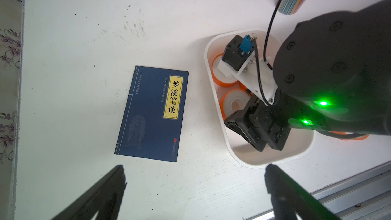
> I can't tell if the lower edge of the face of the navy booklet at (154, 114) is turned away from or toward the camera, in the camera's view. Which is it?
toward the camera
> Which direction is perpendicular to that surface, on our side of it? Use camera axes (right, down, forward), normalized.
(-0.03, -0.19, -0.98)
